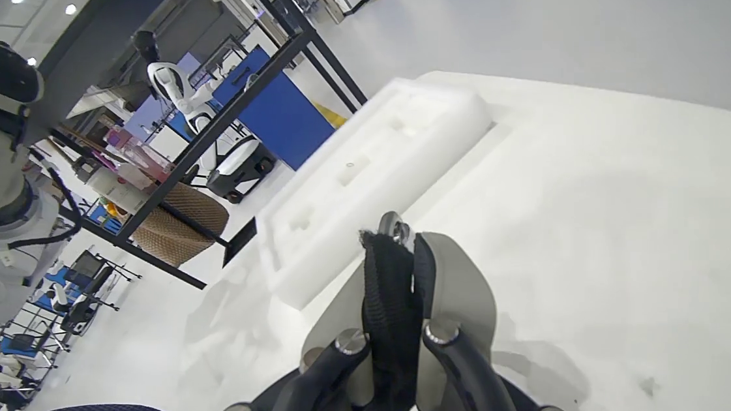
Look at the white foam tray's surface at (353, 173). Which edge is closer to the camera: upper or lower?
lower

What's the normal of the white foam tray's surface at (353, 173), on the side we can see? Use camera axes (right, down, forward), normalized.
(-0.63, -0.61, -0.48)

